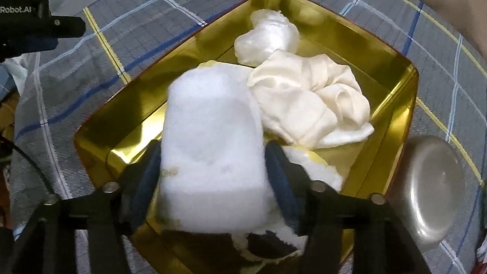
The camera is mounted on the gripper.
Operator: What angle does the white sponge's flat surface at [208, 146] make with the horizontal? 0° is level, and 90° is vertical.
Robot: 2°
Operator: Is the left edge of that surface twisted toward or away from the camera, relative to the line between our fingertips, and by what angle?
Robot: Away from the camera by 5°
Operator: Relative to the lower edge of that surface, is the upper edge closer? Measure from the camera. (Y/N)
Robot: N
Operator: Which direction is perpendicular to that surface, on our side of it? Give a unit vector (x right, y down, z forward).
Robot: x=0.05, y=-0.36, z=-0.93
